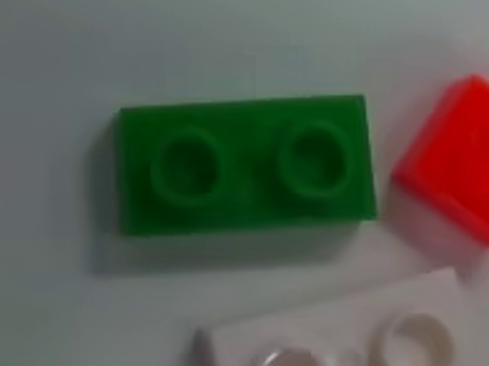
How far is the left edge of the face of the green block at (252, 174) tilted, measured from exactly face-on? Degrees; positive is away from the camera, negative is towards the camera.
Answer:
-8
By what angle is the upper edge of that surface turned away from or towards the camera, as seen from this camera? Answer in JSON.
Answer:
{"direction": "away", "degrees": 5}
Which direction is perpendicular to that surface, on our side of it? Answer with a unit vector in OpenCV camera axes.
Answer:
(0.13, -0.09, -0.99)
